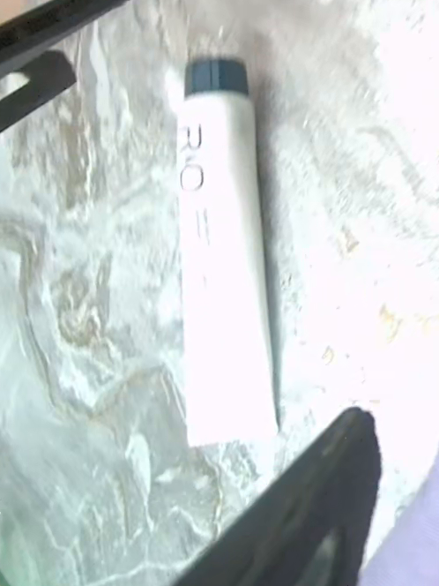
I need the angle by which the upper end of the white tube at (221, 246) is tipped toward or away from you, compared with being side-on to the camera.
Toward by 2 degrees

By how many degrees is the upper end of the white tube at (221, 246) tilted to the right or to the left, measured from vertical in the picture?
Left by 3 degrees

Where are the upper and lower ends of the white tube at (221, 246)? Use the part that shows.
(212, 59) and (231, 448)

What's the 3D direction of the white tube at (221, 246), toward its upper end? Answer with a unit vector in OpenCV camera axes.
x=-0.12, y=-0.99, z=-0.09

